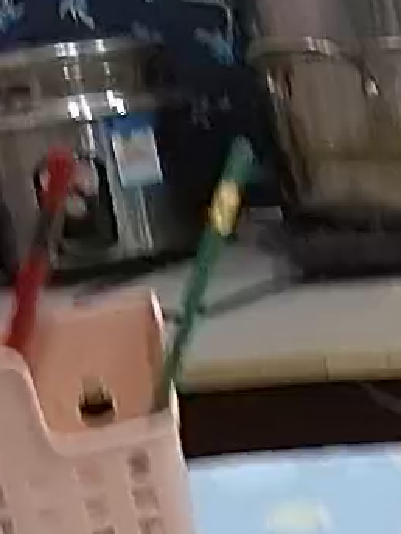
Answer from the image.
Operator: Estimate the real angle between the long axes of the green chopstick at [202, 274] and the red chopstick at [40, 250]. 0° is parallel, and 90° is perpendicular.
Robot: 20 deg
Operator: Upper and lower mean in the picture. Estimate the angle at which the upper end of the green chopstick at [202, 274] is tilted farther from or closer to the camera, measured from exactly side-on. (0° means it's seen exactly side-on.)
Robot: farther by 7 deg
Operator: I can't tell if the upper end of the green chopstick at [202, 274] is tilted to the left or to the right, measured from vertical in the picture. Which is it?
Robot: right
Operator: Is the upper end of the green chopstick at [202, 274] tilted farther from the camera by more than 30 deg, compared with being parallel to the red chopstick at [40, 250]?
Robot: no
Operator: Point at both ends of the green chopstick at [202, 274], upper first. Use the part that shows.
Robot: [249, 138] and [156, 412]
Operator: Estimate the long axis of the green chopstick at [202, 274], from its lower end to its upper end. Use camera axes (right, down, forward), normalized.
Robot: (0.32, -0.94, 0.13)
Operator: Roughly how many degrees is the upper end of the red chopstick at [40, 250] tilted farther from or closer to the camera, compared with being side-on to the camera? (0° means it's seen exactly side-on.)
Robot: closer by 14 deg
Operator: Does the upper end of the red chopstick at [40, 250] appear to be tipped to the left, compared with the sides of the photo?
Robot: no
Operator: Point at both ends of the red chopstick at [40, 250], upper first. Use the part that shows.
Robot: [66, 147] and [15, 355]
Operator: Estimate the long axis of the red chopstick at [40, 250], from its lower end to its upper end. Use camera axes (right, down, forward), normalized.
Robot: (0.29, -0.93, -0.22)
